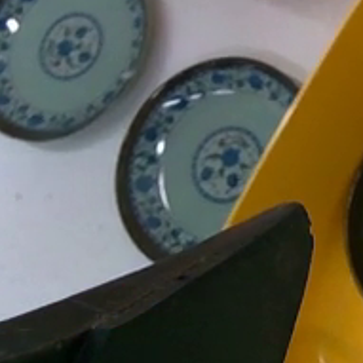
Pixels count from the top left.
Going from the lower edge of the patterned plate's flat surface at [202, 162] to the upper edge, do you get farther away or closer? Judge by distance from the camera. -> farther away
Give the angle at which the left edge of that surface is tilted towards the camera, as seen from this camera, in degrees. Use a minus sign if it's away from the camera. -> -32
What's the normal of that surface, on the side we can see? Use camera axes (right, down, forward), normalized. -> [-0.55, -0.16, -0.82]
